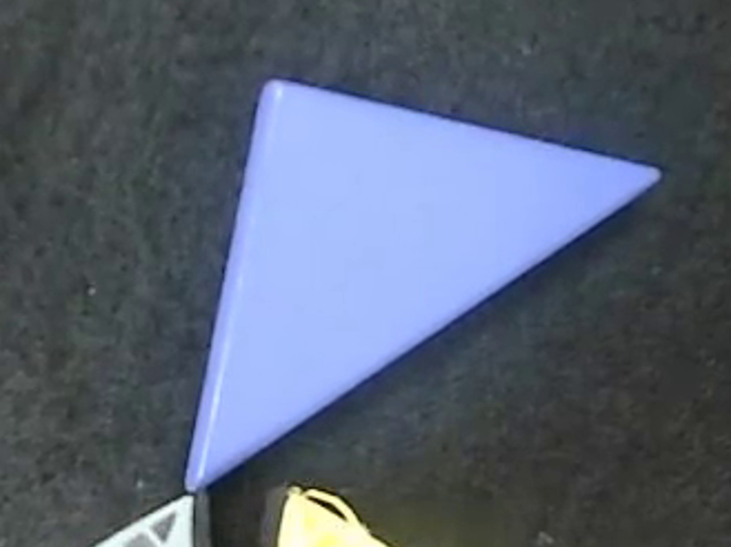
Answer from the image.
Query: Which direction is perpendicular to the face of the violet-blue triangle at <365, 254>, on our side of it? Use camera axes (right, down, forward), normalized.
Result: (0.16, -0.01, -0.99)
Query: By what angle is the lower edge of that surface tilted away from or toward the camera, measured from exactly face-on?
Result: toward the camera by 2 deg
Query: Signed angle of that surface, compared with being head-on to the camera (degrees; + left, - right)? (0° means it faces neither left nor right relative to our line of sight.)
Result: -9
